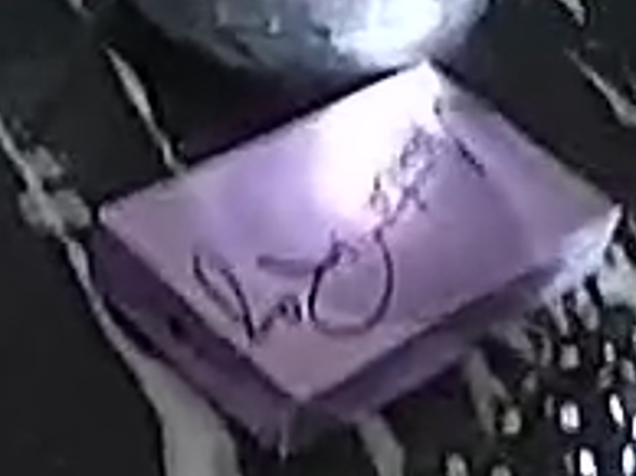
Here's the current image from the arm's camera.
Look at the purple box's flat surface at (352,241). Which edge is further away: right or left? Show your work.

Normal (right, down, forward): [0.27, -0.72, -0.64]
Result: Right.

